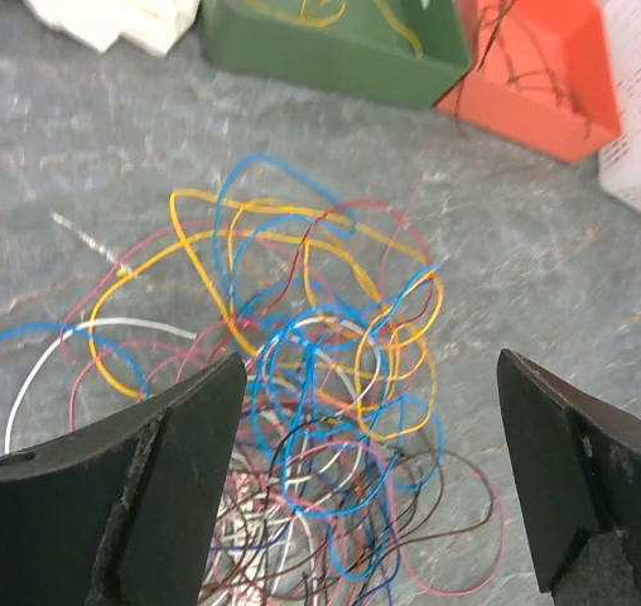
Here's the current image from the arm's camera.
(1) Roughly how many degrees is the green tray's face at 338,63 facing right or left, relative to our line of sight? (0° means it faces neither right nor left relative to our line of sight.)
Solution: 10 degrees right.
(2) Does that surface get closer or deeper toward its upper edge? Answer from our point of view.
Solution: Closer.
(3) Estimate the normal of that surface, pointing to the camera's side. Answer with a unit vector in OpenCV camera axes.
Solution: (0.12, 0.97, -0.20)
